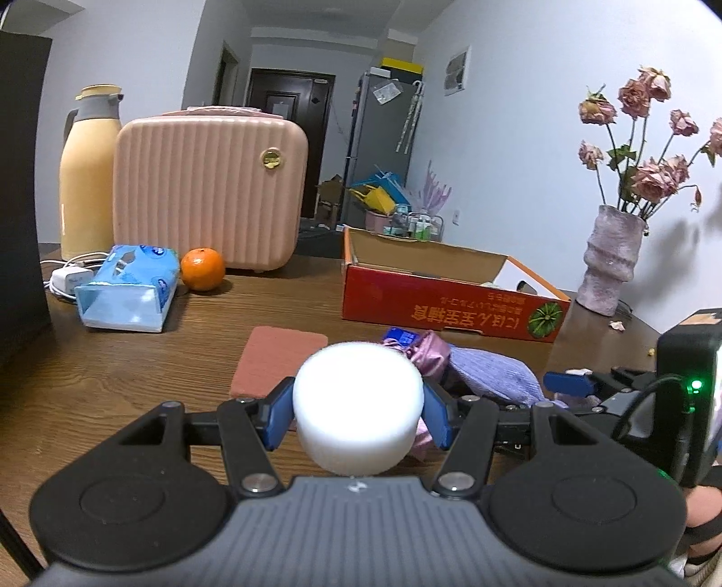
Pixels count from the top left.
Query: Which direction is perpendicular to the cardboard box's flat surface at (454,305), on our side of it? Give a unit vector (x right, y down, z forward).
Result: (0.04, 0.42, -0.90)
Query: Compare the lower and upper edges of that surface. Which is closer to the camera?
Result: The upper edge.
